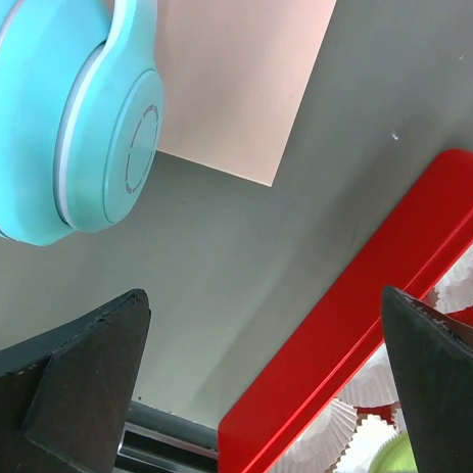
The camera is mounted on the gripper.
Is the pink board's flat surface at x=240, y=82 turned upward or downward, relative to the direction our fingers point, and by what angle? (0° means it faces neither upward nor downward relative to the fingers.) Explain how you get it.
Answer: Normal (right, down, forward): x=0.05, y=0.31, z=-0.95
Fingers: x=0.05, y=-0.75, z=0.66
Result: 30° up
